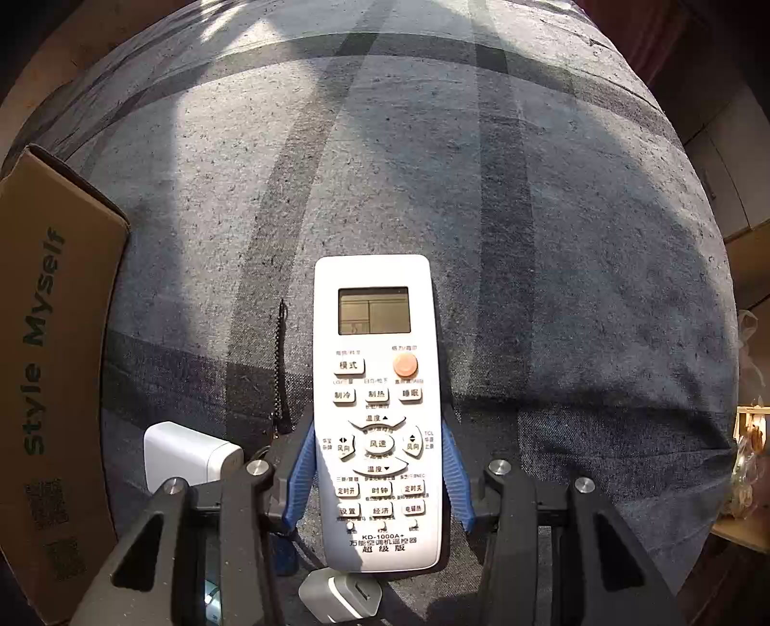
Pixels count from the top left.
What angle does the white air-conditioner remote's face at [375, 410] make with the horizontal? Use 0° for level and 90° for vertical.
5°.
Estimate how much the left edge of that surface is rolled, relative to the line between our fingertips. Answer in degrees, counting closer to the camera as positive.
-1
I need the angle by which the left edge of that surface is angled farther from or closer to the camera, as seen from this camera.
2° farther.
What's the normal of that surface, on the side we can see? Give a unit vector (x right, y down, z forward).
[0.00, -0.29, -0.96]
